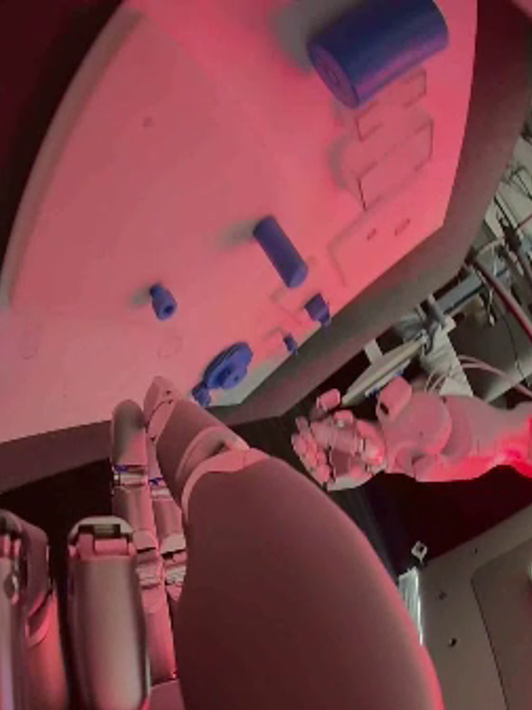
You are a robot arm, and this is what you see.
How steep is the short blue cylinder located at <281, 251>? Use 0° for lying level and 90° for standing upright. 89°
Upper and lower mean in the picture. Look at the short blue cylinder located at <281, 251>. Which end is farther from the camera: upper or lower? The upper end
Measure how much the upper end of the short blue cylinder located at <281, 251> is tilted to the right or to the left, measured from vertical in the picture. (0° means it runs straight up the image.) 34° to the left
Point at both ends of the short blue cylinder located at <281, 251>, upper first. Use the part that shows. <260, 221> and <301, 283>
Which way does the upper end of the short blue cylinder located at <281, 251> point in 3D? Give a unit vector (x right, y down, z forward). [-0.51, -0.80, 0.32]
